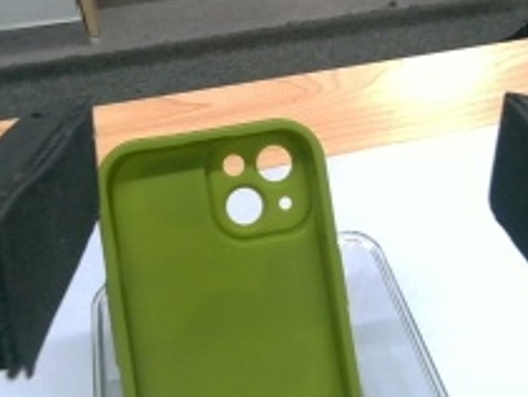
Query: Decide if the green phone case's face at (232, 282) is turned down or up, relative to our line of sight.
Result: down
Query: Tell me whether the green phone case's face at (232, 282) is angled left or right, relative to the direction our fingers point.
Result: right
